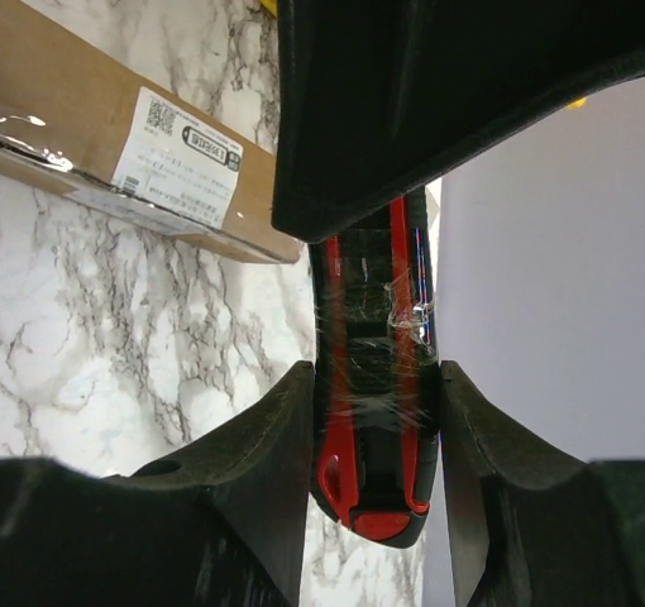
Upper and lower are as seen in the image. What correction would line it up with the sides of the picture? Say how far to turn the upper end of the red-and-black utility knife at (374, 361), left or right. turn it left by 1 degree
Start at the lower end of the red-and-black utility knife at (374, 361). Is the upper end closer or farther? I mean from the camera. closer
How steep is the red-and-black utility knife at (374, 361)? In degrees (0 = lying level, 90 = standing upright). 4 degrees
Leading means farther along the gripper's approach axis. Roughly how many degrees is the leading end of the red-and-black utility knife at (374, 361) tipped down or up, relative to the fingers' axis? up by 53 degrees
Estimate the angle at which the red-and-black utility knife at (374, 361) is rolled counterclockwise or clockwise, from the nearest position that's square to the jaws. clockwise by 2 degrees
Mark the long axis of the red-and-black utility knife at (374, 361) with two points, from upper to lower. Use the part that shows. (376, 188) and (372, 547)
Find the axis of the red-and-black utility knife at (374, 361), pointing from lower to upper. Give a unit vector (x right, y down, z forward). [-0.01, -0.98, -0.22]
